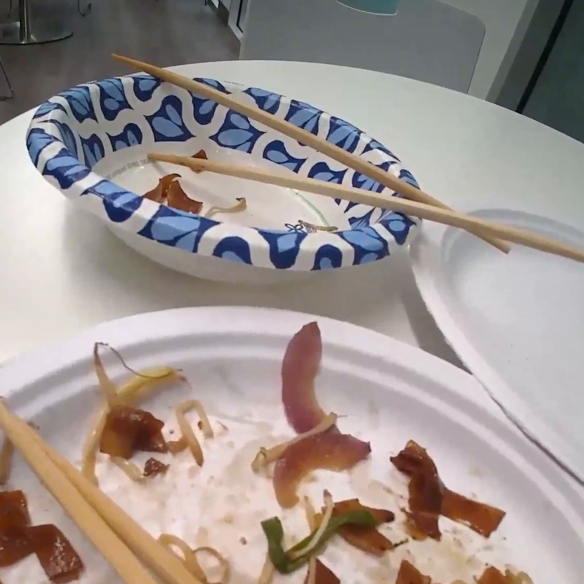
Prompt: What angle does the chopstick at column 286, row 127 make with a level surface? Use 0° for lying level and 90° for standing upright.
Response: 1°.

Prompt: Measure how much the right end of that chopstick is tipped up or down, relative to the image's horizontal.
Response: 25° down.

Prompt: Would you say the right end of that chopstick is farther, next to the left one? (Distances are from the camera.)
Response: Nope.

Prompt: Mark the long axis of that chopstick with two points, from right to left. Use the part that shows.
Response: column 447, row 213 and column 111, row 55

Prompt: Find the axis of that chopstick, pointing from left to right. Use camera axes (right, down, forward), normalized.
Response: x=0.80, y=0.50, z=-0.34

